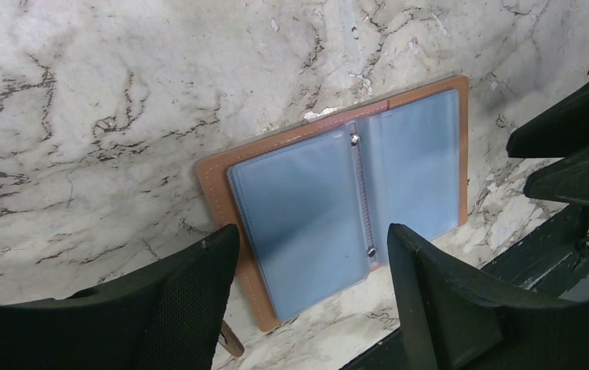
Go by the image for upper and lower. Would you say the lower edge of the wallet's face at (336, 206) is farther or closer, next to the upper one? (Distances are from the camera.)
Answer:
farther
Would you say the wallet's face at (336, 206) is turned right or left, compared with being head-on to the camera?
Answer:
right
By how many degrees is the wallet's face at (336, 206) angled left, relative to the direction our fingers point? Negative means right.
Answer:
-30
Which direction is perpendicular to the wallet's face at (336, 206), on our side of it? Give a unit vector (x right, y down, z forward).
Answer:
(0.38, 0.33, -0.86)
